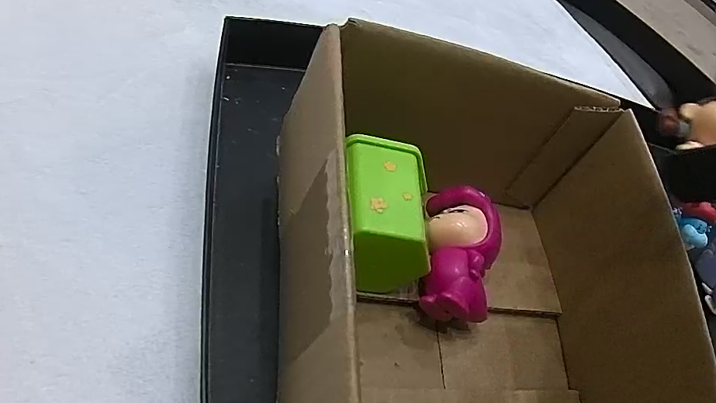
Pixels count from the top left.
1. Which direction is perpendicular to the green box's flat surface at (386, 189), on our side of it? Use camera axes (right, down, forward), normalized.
(0.30, -0.56, -0.77)
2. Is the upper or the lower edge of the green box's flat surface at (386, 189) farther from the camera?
The upper edge
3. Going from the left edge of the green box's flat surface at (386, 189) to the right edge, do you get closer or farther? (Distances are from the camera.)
Farther
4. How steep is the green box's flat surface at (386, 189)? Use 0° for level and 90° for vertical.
1 degree
